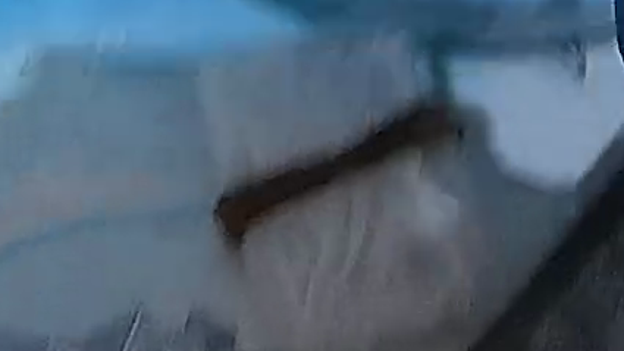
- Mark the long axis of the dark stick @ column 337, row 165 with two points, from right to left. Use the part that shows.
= column 459, row 109 and column 213, row 215
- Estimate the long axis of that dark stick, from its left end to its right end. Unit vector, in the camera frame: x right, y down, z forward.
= [0.91, -0.40, 0.10]
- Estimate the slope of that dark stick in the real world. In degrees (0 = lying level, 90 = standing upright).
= 6 deg
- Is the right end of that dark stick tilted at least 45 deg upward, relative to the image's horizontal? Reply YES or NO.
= NO
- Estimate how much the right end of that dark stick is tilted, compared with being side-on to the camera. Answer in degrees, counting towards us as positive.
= -8
